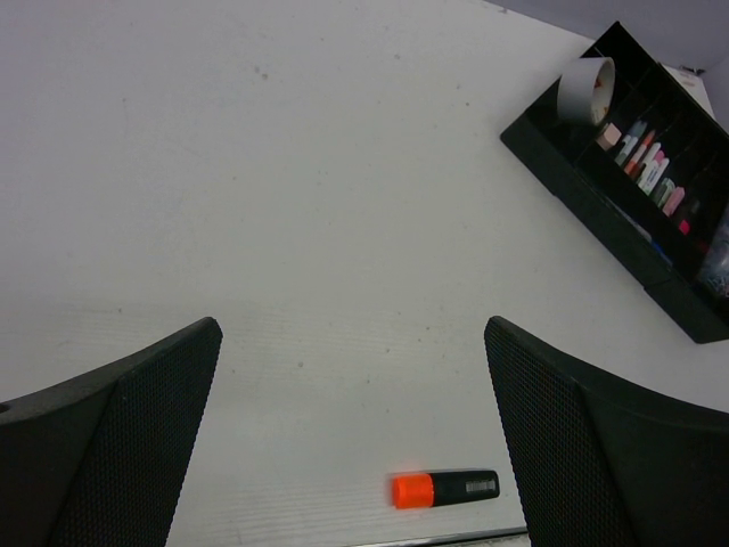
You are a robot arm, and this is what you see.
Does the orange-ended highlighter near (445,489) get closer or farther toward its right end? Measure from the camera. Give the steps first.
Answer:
Ends: right (498,484); left (392,493)
Axis, left to right (right, down, forward): (0.93, 0.11, 0.35)
Result: farther
